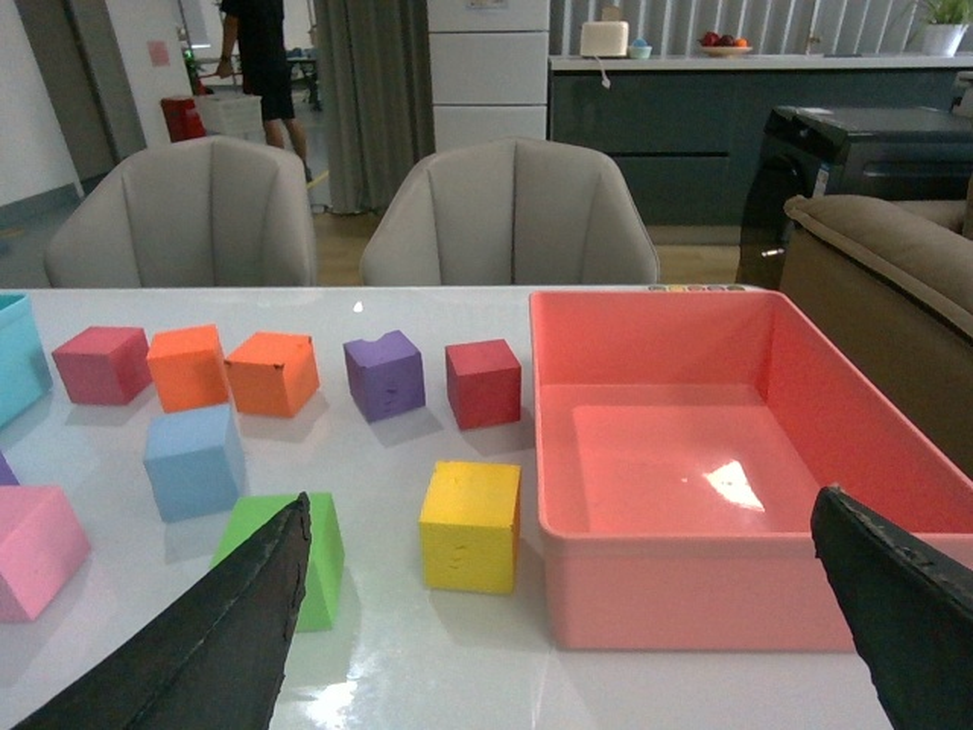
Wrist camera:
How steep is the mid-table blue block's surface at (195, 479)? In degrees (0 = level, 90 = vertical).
88°

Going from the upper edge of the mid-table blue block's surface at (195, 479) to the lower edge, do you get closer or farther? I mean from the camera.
Farther

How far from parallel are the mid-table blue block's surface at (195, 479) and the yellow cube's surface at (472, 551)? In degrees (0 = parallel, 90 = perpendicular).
29°

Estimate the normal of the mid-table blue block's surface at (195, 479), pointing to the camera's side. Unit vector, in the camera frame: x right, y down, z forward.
[0.35, 0.48, -0.80]

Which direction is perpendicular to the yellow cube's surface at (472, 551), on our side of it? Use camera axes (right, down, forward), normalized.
[-0.14, 0.48, -0.86]

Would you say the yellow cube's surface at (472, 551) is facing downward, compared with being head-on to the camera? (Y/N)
Y

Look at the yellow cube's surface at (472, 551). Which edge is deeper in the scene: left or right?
Left

